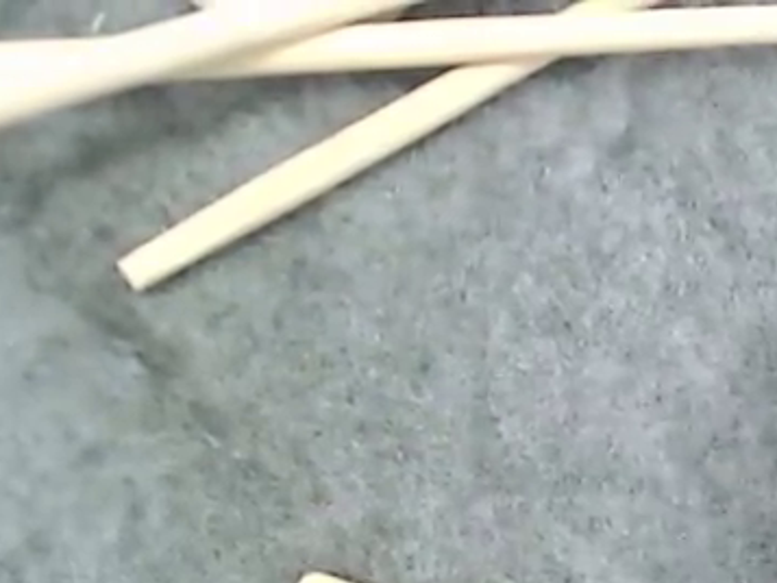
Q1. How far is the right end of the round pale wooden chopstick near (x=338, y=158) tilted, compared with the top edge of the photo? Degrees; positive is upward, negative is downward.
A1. 29

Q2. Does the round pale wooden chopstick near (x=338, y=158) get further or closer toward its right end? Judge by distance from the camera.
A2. further

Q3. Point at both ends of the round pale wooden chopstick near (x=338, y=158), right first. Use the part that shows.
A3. (x=539, y=47) and (x=125, y=277)

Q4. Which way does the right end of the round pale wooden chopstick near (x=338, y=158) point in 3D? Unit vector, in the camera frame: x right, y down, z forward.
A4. x=0.81, y=-0.53, z=0.25

